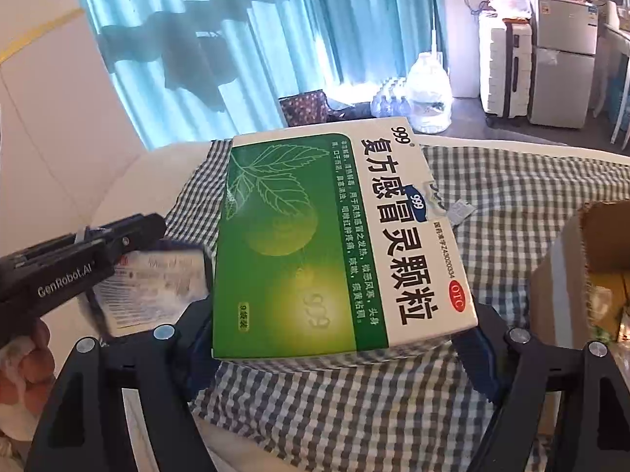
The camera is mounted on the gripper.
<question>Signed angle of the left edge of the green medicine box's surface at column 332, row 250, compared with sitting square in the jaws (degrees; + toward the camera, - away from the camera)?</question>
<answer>-5</answer>
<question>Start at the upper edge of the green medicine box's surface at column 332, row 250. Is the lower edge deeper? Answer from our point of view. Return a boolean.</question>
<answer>False</answer>
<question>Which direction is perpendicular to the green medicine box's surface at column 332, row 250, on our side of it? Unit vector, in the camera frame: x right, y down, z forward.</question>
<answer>x=-0.15, y=-0.48, z=-0.86</answer>
